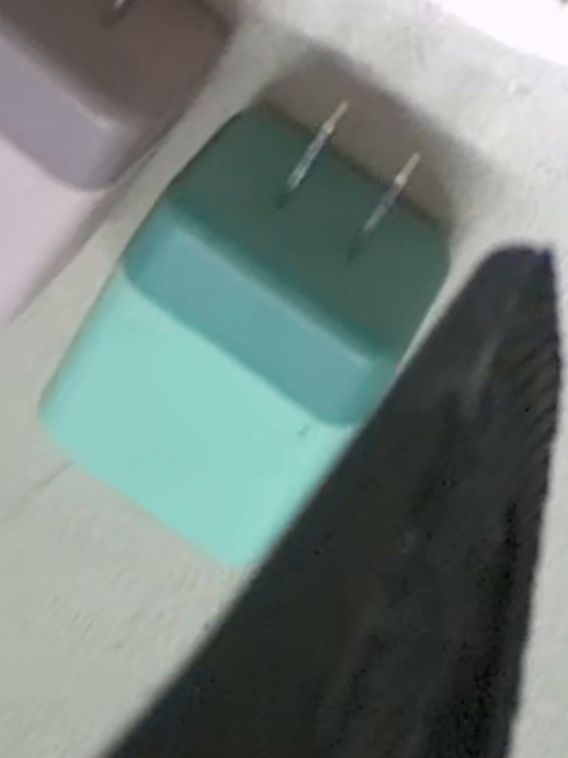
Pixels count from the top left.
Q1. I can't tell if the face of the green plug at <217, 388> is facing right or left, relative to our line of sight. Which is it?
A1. Left.

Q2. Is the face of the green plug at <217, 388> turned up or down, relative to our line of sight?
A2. Down.

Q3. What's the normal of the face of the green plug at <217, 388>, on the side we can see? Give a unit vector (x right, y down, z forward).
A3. x=-0.40, y=0.61, z=-0.68

